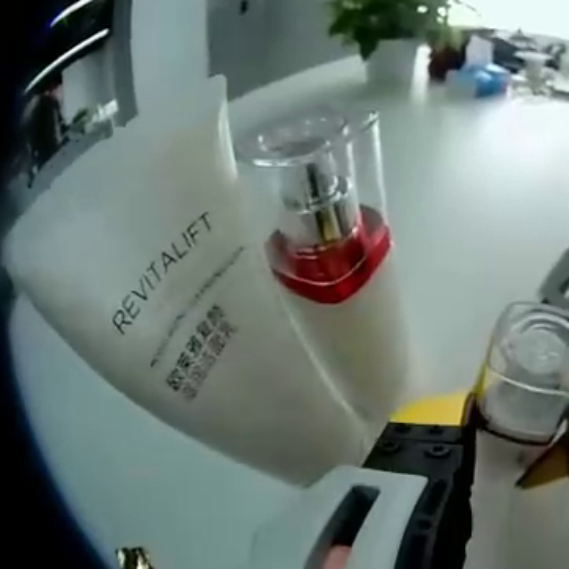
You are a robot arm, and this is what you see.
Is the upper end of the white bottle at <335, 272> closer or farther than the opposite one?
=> Closer
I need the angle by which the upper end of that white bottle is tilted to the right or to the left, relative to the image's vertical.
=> 17° left
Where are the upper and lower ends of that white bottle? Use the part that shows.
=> <302, 113> and <395, 423>
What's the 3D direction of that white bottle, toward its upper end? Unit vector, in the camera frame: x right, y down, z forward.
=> x=-0.34, y=-0.80, z=-0.50
